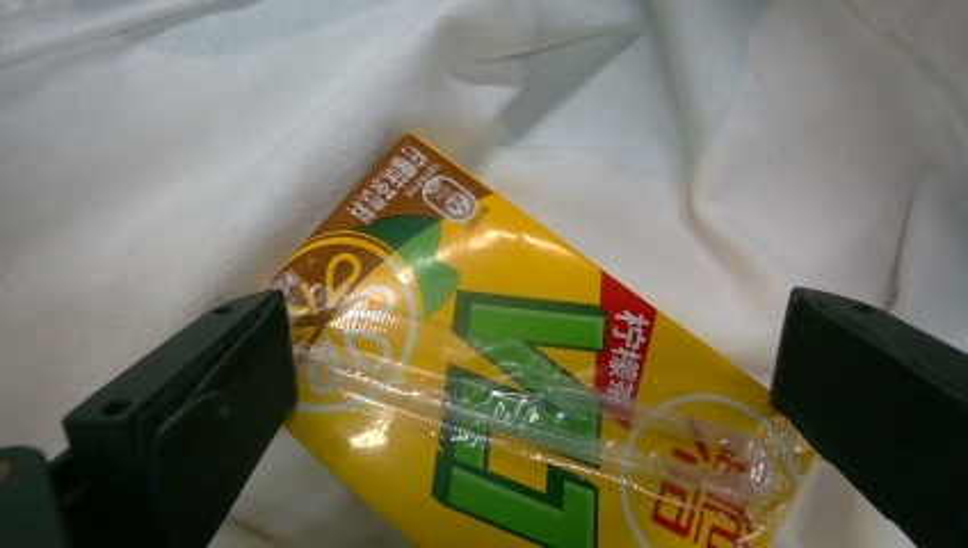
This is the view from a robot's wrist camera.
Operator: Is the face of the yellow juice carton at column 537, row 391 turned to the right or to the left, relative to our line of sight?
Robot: to the right
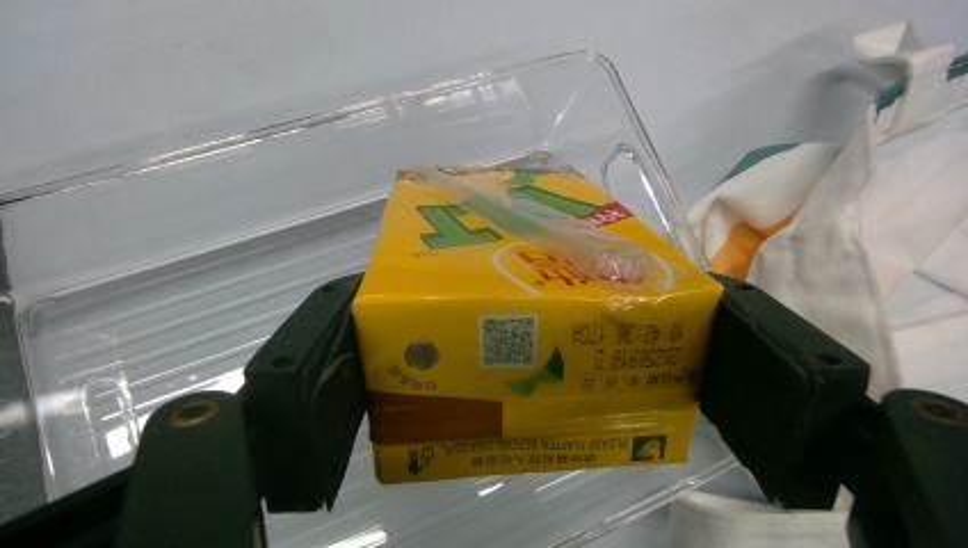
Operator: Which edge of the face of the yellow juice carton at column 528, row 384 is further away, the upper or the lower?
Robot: the lower edge
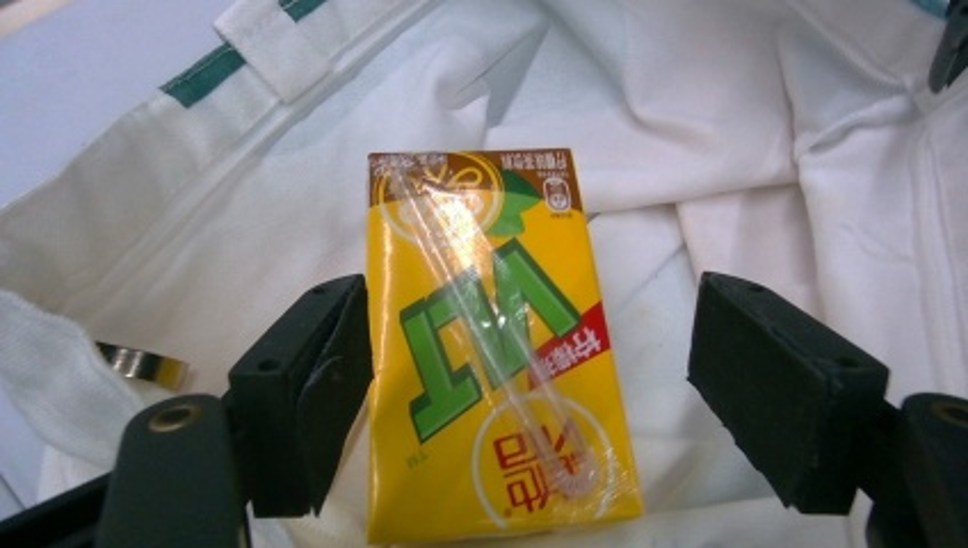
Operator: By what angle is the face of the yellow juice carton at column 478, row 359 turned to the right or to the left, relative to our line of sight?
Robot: 4 degrees to the right
